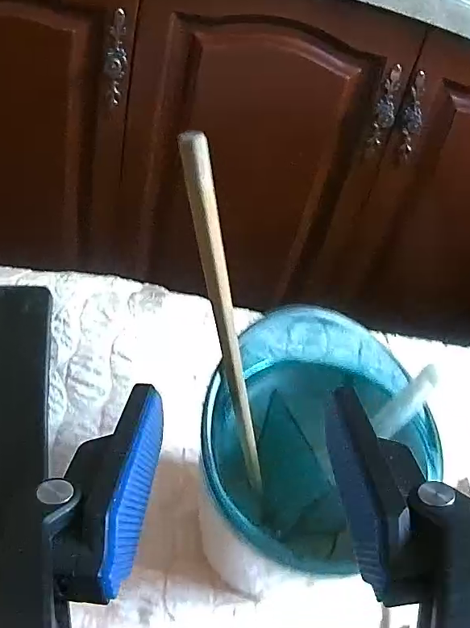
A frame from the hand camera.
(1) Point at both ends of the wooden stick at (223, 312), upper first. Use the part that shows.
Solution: (190, 131) and (258, 493)
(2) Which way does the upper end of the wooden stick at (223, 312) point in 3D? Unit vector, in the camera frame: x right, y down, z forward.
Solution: x=-0.14, y=-0.80, z=-0.58
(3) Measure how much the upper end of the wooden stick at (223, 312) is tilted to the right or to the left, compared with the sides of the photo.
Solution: to the left by 11°
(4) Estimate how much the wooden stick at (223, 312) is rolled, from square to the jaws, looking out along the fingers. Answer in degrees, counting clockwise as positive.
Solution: -9
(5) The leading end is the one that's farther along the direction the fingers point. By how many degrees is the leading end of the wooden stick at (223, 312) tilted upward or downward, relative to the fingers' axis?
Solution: downward by 73°
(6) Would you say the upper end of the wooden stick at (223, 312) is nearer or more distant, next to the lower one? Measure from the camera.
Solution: nearer
